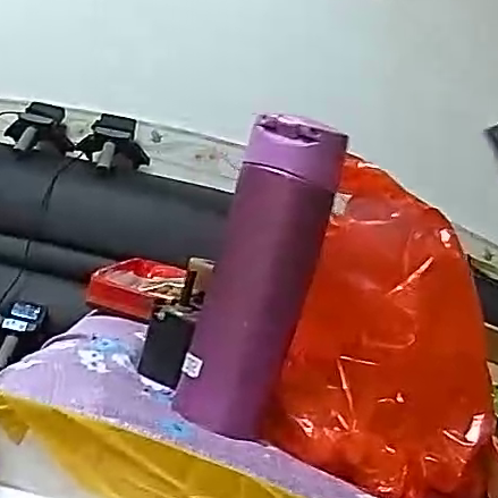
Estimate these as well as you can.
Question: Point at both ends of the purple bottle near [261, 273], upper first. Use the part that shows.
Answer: [311, 120] and [204, 427]

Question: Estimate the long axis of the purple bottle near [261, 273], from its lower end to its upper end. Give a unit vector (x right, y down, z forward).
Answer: x=0.35, y=-0.94, z=0.05

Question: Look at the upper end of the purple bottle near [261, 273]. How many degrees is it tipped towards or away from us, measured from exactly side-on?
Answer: 1° away from us

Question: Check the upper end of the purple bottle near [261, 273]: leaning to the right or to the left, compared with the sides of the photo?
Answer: to the right

